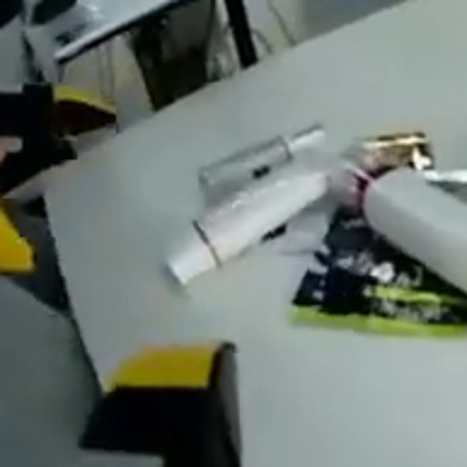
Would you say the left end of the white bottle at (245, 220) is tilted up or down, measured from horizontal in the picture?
down
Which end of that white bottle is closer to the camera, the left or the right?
left
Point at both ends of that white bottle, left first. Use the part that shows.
(168, 272) and (324, 168)
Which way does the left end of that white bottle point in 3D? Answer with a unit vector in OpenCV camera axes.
(-0.83, 0.55, -0.11)
